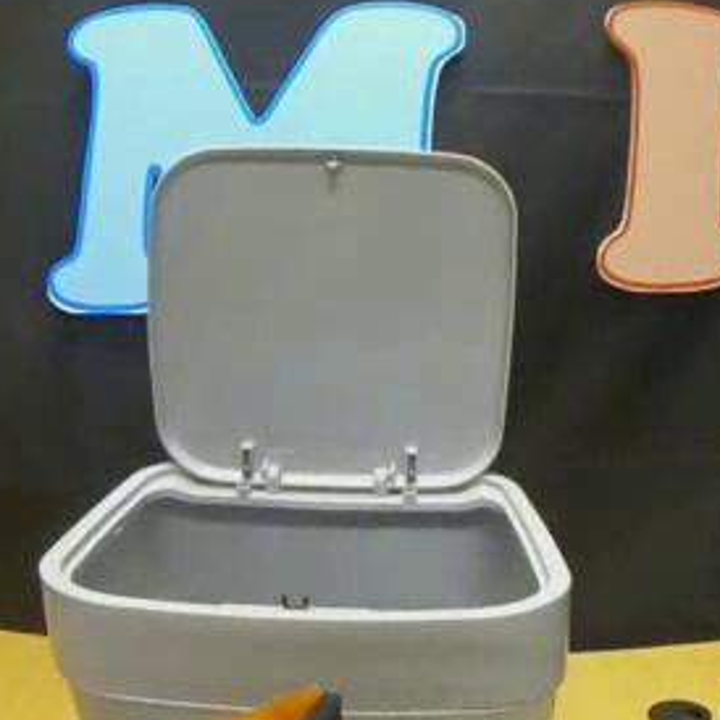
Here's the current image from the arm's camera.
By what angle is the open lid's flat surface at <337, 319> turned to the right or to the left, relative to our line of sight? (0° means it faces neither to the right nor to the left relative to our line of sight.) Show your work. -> Normal (right, down, forward): x=-0.03, y=0.26, z=-0.96
Result: 3 degrees to the left
